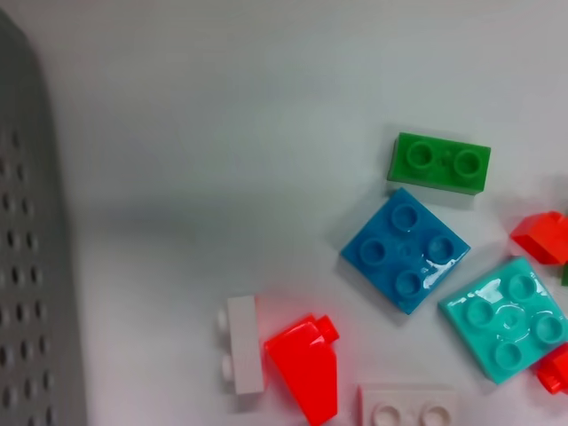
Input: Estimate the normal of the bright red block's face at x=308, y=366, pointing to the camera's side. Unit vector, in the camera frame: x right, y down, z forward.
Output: [-0.01, -0.11, -0.99]
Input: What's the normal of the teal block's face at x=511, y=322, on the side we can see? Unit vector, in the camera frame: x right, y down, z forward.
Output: [-0.07, -0.11, -0.99]
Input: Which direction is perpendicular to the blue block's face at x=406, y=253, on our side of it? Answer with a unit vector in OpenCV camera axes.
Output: [-0.08, -0.08, -0.99]
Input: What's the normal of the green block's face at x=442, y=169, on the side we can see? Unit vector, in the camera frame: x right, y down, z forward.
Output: [-0.09, -0.07, -0.99]
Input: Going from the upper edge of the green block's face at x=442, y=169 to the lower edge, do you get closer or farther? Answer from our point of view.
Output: Closer.
